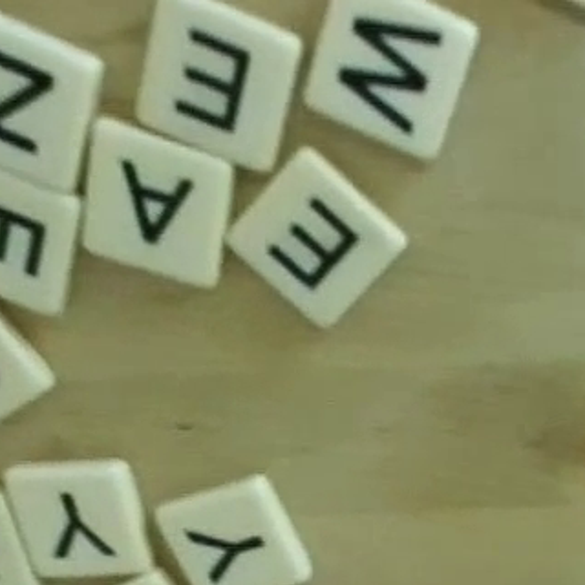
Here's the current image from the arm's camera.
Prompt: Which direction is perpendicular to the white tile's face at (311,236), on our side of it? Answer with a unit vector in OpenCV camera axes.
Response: (-0.27, 0.25, -0.93)

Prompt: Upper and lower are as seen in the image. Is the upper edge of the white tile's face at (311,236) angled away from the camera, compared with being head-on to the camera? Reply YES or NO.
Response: NO

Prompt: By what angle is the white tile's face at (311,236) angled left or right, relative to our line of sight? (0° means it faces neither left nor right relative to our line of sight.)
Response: left by 15 degrees

